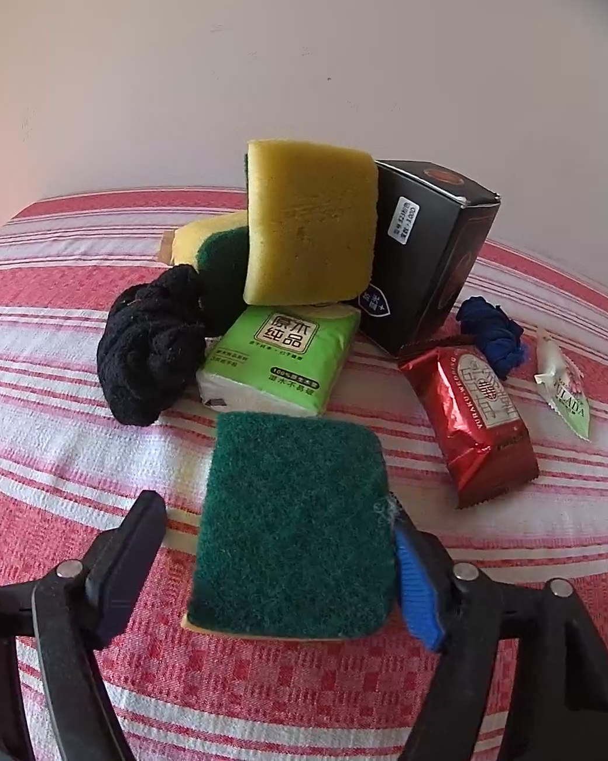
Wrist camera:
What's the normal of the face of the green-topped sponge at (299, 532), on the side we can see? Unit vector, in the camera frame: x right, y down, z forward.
(0.12, -0.65, -0.75)
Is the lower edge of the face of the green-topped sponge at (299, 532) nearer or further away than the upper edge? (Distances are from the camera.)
nearer
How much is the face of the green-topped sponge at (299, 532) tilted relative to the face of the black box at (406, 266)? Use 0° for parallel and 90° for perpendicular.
89 degrees
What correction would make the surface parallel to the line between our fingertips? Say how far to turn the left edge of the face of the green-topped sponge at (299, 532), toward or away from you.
turn it away from me by 1 degree
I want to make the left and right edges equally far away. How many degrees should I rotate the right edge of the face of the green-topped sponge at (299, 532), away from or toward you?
turn it toward me by 7 degrees
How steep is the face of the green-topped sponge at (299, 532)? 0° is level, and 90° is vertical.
2 degrees
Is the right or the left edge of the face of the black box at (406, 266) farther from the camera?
left
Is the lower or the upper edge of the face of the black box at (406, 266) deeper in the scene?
lower
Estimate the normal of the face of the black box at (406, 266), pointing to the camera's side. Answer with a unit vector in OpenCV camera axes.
(-0.65, 0.51, -0.57)
